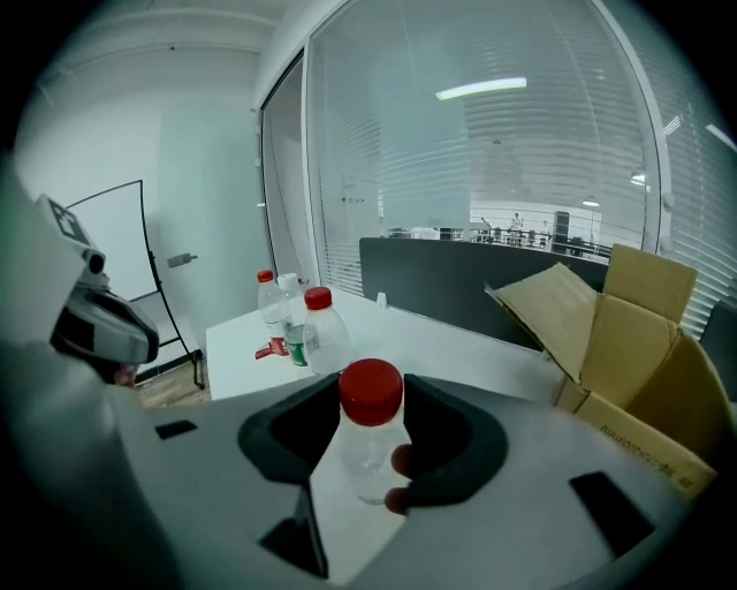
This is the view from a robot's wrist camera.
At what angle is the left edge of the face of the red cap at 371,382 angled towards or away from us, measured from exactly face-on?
3° away from us.

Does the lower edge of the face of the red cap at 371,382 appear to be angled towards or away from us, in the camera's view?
Towards us.

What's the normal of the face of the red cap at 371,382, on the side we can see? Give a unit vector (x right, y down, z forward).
(-0.05, -0.89, -0.46)

